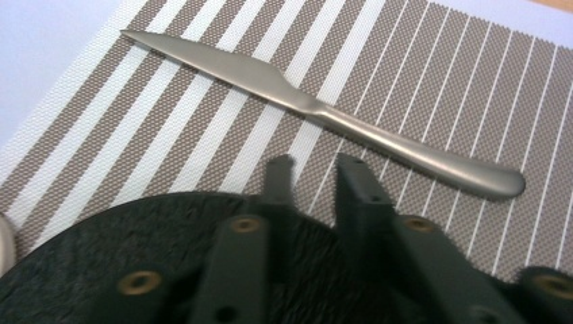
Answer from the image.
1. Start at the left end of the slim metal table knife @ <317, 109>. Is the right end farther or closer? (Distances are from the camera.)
closer
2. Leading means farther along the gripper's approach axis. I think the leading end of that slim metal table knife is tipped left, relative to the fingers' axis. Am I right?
yes
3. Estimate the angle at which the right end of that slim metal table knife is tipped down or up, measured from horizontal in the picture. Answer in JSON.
{"direction": "down", "degrees": 24}
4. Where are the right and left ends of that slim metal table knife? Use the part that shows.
<516, 200> and <124, 22>
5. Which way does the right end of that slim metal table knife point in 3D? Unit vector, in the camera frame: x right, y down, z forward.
x=0.89, y=0.44, z=-0.15
